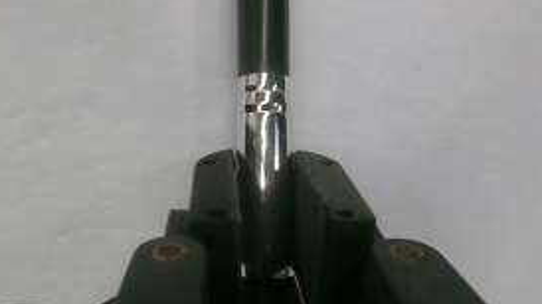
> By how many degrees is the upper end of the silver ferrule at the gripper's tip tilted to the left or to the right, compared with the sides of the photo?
to the left by 4 degrees
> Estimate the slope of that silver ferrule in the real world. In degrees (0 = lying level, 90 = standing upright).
0 degrees
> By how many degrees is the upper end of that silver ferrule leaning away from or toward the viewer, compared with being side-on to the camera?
away from the viewer by 4 degrees
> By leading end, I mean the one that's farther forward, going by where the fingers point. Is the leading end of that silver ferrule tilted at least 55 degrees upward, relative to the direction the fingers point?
yes
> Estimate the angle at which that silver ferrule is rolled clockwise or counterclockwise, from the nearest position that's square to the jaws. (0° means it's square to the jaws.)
counterclockwise by 4 degrees
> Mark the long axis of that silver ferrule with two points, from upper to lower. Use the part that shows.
[258, 73] and [272, 275]
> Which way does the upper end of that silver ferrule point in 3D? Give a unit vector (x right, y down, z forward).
(-0.08, -0.99, 0.13)
